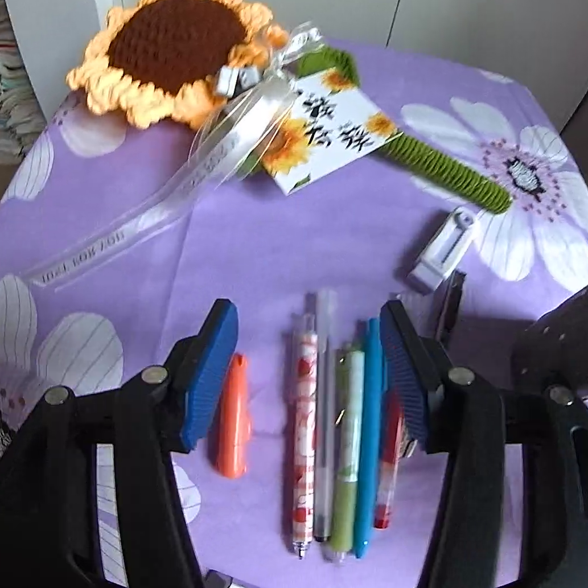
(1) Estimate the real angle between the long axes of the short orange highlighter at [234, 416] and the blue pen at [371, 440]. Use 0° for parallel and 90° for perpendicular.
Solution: 5°
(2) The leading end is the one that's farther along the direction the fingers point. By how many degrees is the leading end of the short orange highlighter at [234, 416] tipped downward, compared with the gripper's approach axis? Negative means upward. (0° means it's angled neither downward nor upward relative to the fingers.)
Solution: -41
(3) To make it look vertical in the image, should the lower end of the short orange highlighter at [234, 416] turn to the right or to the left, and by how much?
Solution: turn it to the right by 3°
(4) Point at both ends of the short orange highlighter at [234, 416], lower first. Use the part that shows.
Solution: [231, 479] and [238, 353]
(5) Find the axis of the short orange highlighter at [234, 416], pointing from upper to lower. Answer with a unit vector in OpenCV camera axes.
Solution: [-0.04, 0.93, -0.36]
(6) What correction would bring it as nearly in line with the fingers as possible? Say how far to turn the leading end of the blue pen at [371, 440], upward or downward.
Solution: turn it downward by 39°
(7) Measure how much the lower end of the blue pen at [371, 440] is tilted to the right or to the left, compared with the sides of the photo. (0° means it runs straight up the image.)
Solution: to the left by 4°
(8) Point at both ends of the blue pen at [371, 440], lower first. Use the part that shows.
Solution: [359, 558] and [376, 317]
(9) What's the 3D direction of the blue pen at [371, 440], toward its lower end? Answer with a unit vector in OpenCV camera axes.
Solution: [-0.12, 0.91, -0.39]
